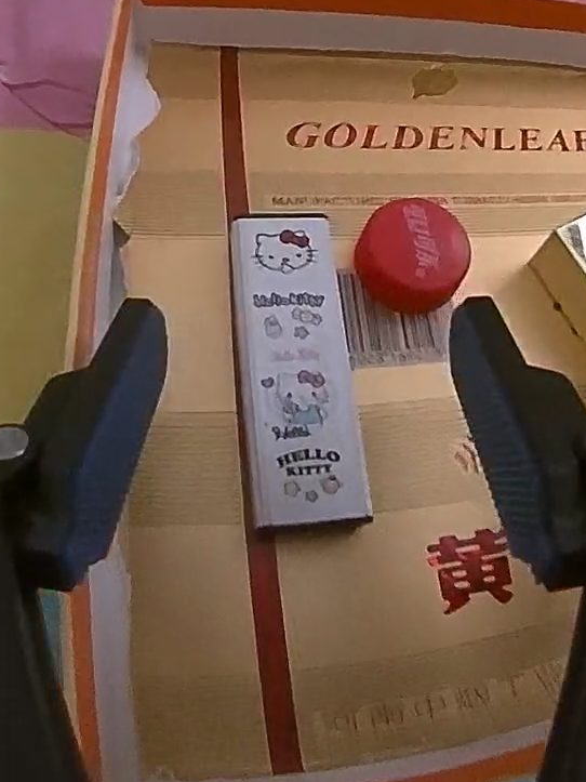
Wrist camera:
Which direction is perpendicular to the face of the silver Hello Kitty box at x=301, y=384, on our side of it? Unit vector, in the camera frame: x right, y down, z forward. (0.17, -0.30, -0.94)
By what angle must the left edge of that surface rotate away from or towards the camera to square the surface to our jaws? Turn it away from the camera by 10 degrees
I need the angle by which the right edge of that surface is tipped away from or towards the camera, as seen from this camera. Away by 11 degrees
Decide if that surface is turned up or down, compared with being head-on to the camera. Up
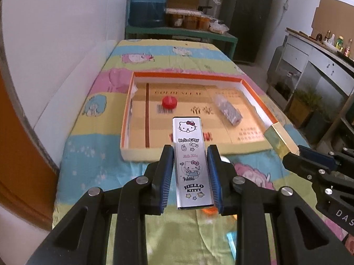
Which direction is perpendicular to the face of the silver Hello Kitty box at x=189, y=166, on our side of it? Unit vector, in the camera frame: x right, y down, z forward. (0.01, -0.46, -0.89)
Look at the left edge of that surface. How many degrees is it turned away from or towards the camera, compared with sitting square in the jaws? Towards by 4 degrees
